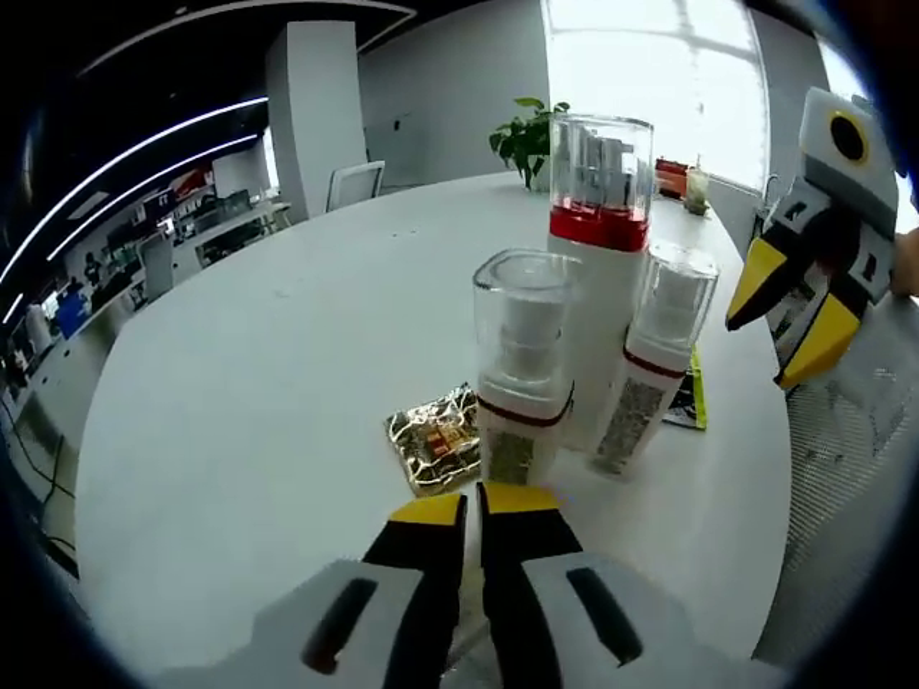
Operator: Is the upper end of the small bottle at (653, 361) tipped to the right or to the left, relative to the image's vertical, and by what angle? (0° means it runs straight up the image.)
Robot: 20° right
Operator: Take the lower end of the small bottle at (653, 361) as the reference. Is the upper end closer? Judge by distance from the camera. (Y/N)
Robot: Y
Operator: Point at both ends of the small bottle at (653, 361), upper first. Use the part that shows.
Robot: (686, 246) and (603, 471)
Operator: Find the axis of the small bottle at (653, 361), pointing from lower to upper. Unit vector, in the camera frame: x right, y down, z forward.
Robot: x=-0.08, y=-0.81, z=-0.59
